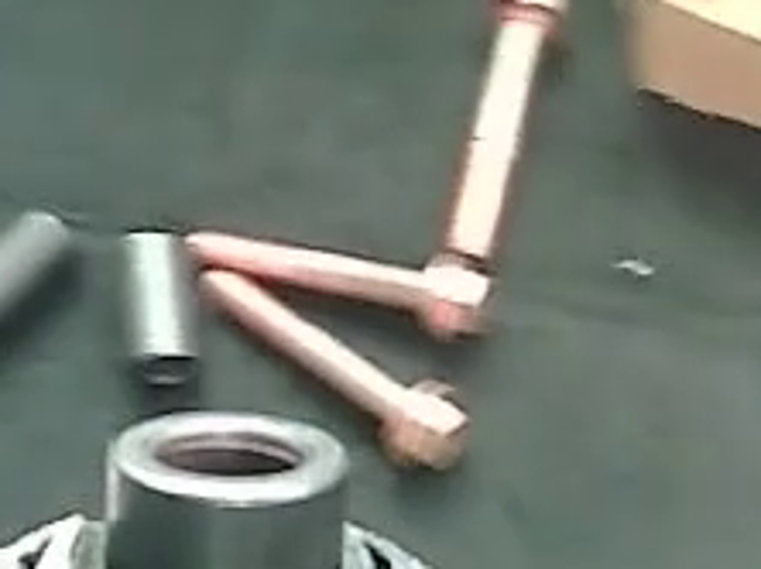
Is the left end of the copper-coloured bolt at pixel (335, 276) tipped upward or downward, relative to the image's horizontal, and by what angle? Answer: 12° up
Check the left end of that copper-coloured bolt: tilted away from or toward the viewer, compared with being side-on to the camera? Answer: Away
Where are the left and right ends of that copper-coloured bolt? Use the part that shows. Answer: (186, 244) and (486, 307)
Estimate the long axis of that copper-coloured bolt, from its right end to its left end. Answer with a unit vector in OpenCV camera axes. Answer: x=-0.92, y=-0.20, z=0.33
